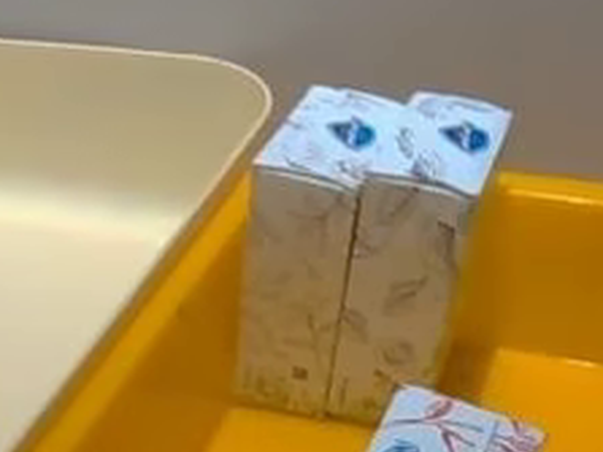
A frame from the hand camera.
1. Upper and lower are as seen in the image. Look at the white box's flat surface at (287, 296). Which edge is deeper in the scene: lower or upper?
Lower.
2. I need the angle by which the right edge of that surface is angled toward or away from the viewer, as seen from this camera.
Toward by 19°.
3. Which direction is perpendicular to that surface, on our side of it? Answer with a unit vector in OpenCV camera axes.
x=-0.27, y=0.50, z=-0.82
